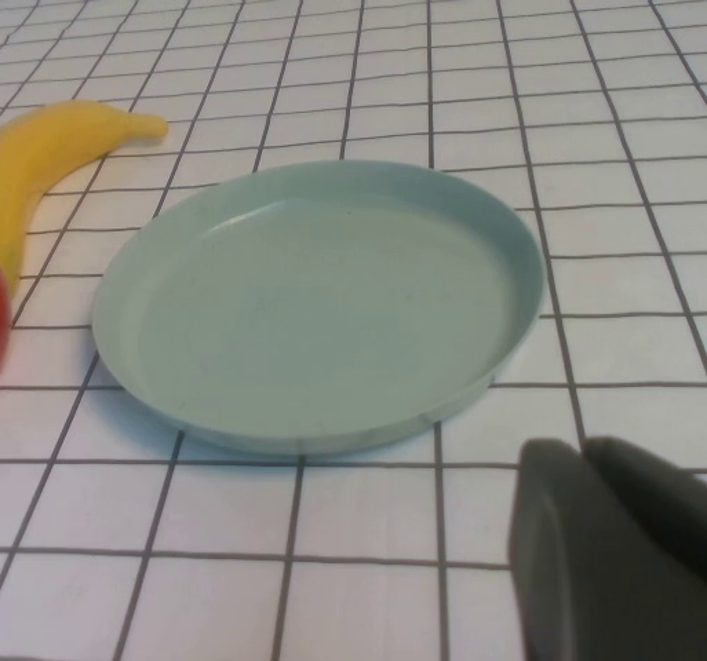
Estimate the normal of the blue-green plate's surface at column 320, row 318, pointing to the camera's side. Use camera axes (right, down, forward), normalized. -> x=-0.07, y=-0.76, z=-0.65
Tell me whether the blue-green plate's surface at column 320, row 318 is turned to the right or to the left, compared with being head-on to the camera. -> Left.
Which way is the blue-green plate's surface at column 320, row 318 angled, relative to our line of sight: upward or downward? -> Up.
